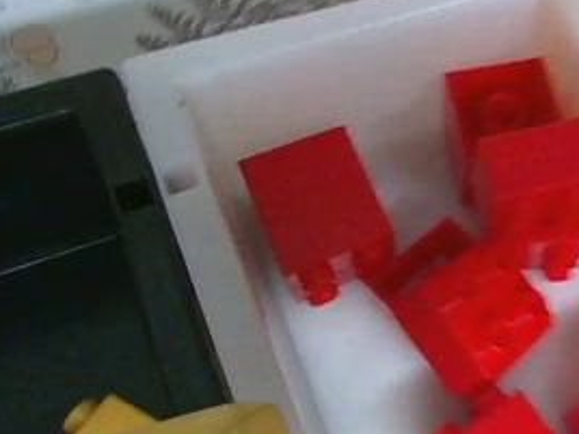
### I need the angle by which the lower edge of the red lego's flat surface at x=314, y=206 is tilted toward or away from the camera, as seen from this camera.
toward the camera by 19°

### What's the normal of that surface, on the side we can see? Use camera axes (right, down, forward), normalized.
[-0.11, -0.31, -0.95]

